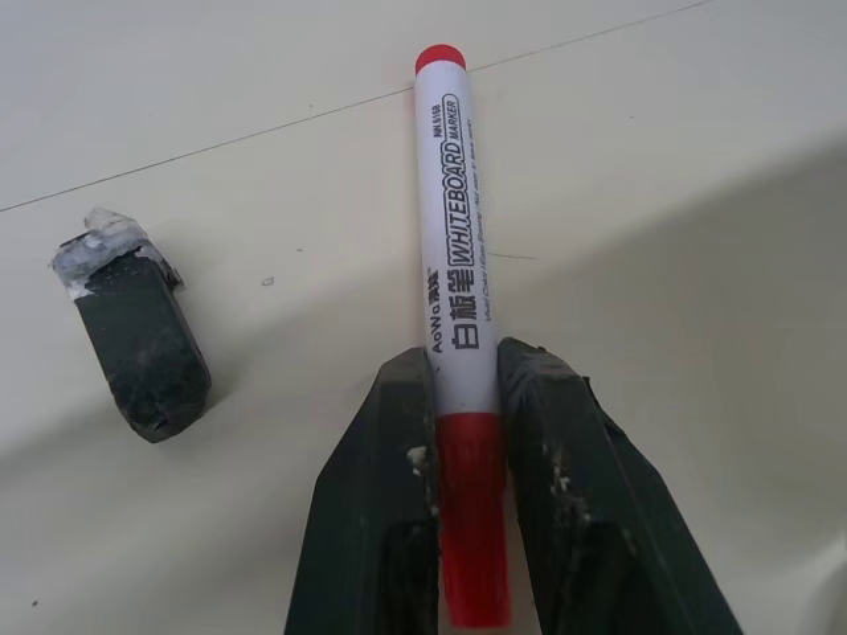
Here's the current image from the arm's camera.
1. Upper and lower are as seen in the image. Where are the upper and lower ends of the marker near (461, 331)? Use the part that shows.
(440, 45) and (482, 626)
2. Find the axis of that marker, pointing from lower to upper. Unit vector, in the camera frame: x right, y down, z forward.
(-0.03, -0.90, 0.43)
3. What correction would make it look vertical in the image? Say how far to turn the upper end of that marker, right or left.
turn it right by 4°
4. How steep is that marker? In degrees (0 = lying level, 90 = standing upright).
2°
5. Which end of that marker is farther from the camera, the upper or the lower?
the upper end
